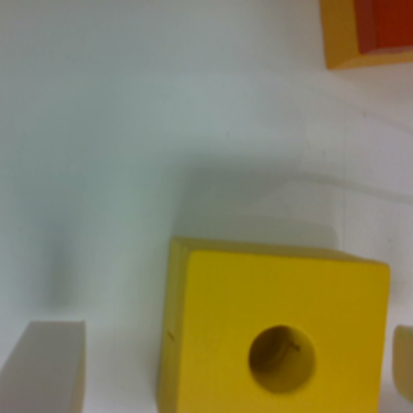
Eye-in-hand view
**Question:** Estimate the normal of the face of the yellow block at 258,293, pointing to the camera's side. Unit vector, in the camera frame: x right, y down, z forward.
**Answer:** [0.19, 0.05, -0.98]

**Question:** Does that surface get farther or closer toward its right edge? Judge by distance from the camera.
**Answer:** farther

